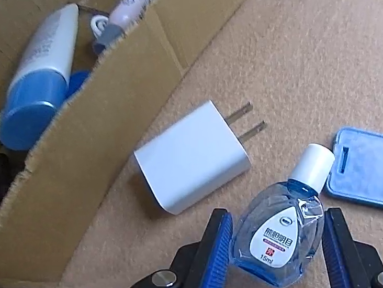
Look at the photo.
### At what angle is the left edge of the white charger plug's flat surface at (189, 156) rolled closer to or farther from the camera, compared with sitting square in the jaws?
farther by 4°

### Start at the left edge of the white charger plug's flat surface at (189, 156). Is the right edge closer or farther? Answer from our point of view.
closer

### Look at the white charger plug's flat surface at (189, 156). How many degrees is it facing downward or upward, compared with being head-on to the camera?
up by 20°

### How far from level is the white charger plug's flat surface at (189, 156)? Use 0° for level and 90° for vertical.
1°

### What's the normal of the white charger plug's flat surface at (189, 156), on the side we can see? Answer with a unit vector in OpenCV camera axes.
(-0.30, -0.36, -0.88)

